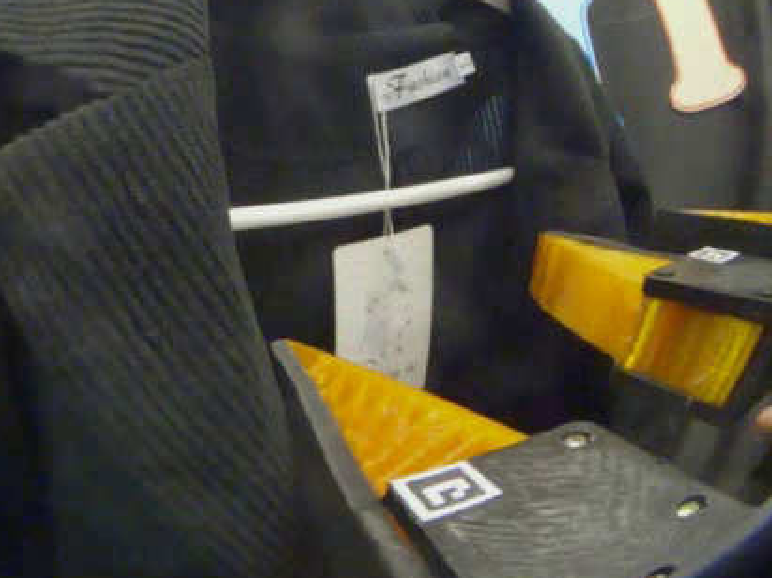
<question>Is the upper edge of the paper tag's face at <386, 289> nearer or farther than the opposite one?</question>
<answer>nearer</answer>
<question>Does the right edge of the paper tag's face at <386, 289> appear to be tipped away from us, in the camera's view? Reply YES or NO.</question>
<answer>YES</answer>
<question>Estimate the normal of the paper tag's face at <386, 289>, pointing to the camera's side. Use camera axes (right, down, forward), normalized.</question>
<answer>x=0.54, y=0.38, z=-0.75</answer>
